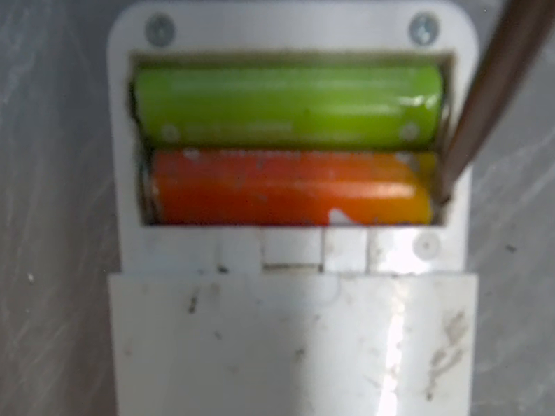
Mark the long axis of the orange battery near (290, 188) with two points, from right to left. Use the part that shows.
(434, 190) and (145, 187)
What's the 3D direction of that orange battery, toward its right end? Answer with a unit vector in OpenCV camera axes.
x=1.00, y=0.00, z=-0.05
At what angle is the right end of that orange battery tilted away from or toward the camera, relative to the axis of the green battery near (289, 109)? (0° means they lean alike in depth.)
1 deg toward the camera
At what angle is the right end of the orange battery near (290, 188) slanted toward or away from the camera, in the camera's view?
1 deg toward the camera
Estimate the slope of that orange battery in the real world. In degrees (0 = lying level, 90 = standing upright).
21 deg
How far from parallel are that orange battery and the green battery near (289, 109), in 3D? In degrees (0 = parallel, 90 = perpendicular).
1 deg
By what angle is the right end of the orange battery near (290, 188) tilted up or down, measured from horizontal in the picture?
1 deg down
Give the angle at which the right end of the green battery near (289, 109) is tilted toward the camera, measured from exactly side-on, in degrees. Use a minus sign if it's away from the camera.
1
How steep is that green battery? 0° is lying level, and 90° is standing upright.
22 deg
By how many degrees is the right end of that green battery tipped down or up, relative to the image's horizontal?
2 deg down
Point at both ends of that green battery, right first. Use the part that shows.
(441, 114) and (135, 103)
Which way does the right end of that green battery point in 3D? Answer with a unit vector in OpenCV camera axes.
x=1.00, y=0.02, z=-0.04
